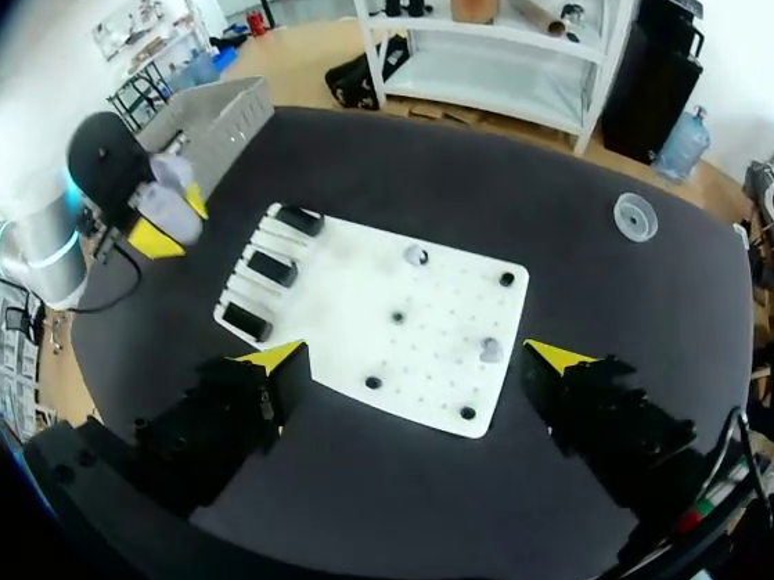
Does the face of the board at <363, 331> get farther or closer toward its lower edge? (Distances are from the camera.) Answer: Closer.
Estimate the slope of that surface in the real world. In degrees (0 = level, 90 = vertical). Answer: 0°.
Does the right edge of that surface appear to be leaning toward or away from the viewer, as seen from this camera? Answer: Toward.
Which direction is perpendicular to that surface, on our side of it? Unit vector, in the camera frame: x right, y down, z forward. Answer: (-0.18, -0.33, -0.93)
